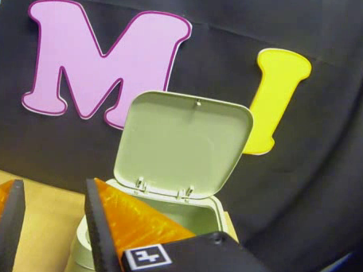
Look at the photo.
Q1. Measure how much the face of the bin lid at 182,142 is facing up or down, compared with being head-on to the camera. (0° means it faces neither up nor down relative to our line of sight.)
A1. Down by 28 degrees.

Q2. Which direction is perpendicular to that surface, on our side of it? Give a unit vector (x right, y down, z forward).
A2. (-0.01, 0.44, -0.90)

